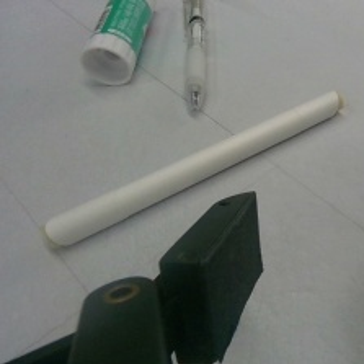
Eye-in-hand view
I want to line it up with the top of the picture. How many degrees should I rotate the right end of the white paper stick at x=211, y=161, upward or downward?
Turn it down by 26°.

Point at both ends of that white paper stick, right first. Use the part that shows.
x=341, y=100 and x=48, y=240

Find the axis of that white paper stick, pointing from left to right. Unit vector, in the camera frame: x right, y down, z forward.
[0.88, -0.47, 0.06]

